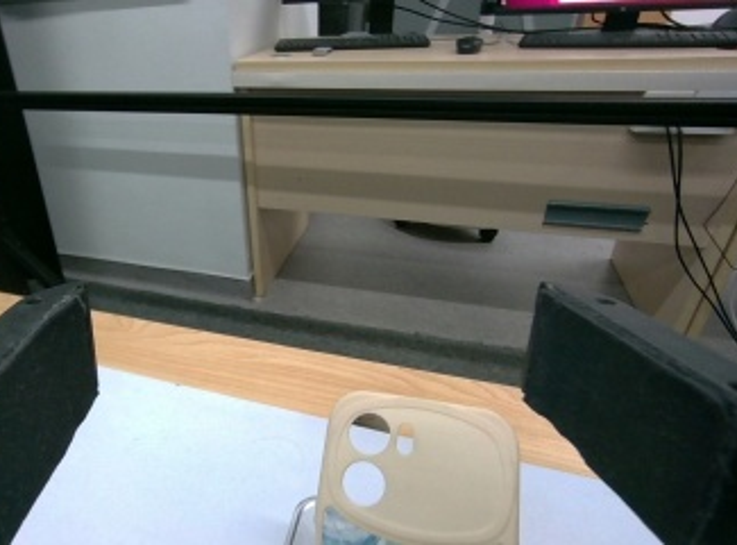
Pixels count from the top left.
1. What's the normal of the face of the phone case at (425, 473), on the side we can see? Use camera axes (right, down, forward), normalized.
(-0.05, -0.39, -0.92)
